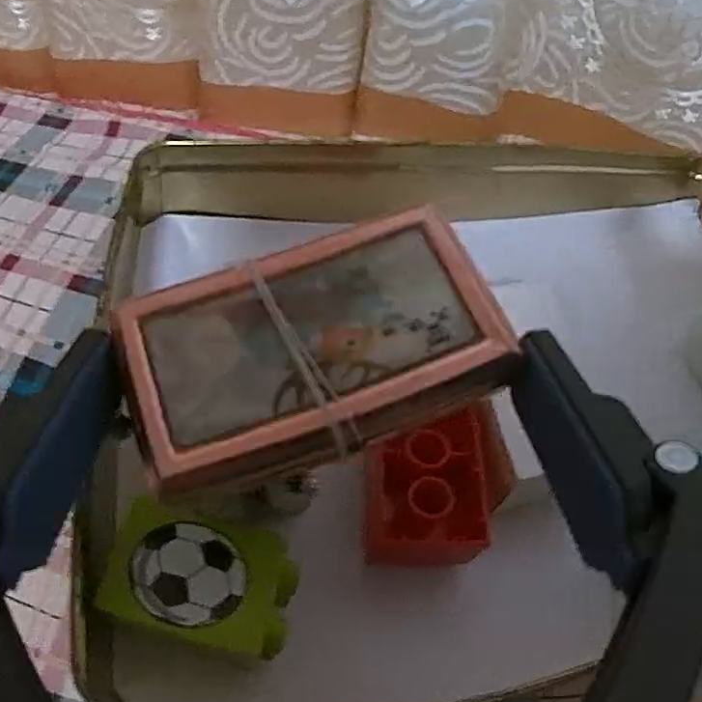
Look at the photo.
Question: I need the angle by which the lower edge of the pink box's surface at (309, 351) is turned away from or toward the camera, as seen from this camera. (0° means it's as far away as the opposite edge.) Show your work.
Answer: Normal (right, down, forward): x=0.07, y=-0.40, z=-0.92
Result: toward the camera by 23 degrees

